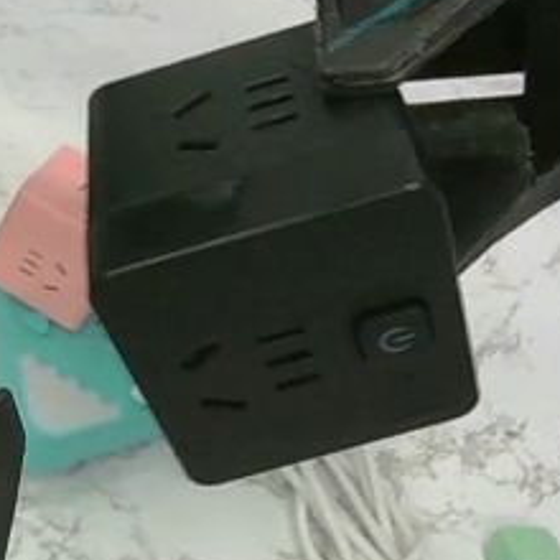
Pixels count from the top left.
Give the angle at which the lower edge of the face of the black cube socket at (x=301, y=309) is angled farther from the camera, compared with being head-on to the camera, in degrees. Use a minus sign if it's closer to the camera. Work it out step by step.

Normal (right, down, forward): [0.13, 0.64, -0.76]
Result: 42

